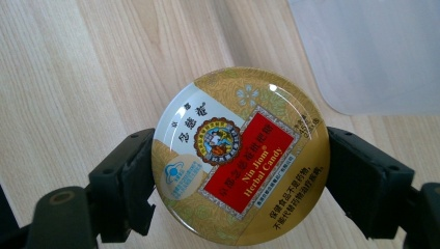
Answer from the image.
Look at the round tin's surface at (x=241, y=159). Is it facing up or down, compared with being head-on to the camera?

Down.

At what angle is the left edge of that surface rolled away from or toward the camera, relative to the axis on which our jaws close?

1 degree toward.

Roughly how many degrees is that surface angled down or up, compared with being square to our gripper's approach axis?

12 degrees up.

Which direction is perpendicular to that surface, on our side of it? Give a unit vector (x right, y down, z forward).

[0.03, 0.09, -1.00]

